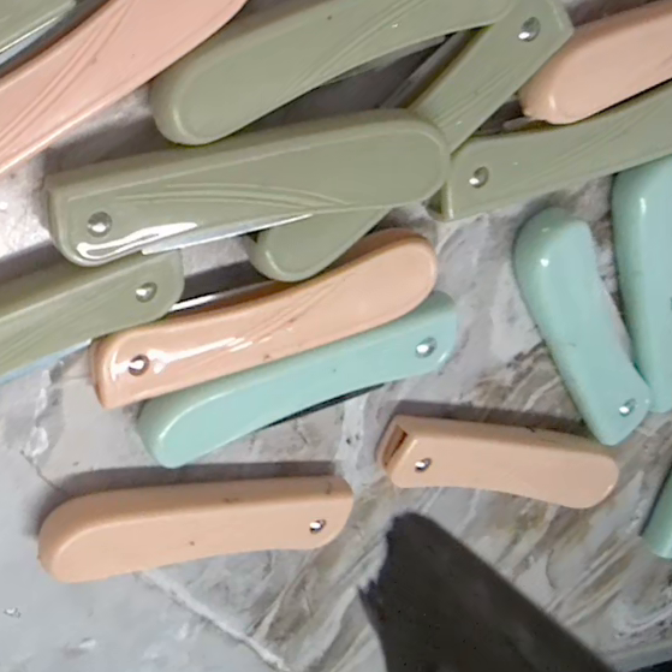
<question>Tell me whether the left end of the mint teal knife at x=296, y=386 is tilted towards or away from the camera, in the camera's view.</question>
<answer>Towards.</answer>
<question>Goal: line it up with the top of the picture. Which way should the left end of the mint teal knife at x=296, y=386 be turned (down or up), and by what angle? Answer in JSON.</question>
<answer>{"turn": "up", "degrees": 20}</answer>
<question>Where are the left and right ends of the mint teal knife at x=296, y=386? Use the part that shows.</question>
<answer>x=142, y=442 and x=464, y=325</answer>
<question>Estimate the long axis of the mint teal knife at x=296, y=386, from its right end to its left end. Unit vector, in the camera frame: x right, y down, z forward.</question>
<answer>(-0.81, 0.32, -0.49)</answer>
